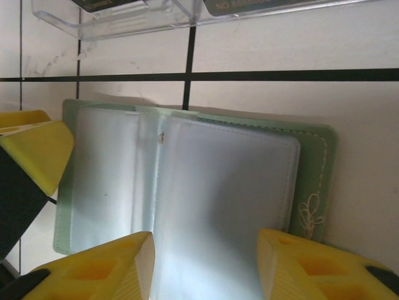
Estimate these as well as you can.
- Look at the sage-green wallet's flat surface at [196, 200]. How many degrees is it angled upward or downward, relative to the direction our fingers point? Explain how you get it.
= Normal (right, down, forward): (-0.52, 0.06, -0.85)
Fingers: (0.00, -0.44, 0.90)
Result: 22 degrees up
